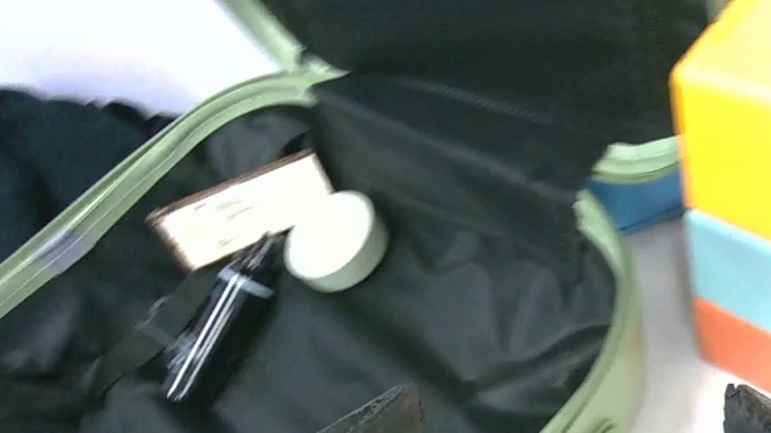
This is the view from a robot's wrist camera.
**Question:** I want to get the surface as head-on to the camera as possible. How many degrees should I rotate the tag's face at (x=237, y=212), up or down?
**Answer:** Turn it 12° up

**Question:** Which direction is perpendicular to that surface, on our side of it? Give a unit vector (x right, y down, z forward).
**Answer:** [0.14, 0.20, -0.97]

